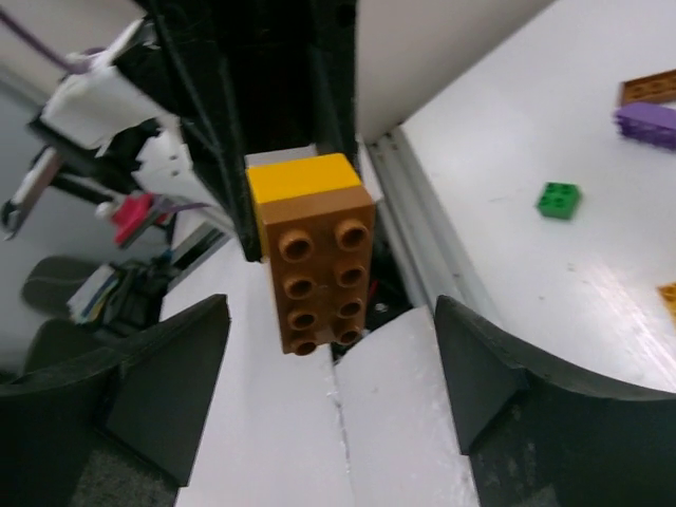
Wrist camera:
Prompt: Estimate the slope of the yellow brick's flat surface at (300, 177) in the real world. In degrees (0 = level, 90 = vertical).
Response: 39 deg

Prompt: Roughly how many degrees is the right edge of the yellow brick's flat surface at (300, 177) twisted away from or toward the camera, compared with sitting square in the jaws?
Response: 0 deg

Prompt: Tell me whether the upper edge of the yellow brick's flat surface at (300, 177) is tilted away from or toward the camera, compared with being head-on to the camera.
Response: away

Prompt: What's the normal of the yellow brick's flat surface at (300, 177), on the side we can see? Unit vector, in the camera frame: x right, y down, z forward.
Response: [-0.03, -0.71, -0.70]

